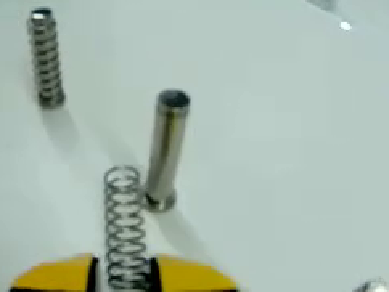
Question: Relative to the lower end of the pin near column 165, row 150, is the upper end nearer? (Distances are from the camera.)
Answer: yes

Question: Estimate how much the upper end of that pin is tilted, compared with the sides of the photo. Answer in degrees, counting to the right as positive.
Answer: 9

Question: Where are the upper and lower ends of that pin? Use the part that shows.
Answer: column 175, row 89 and column 155, row 211

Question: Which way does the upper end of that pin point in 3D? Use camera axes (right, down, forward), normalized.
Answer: x=0.16, y=-0.68, z=-0.71

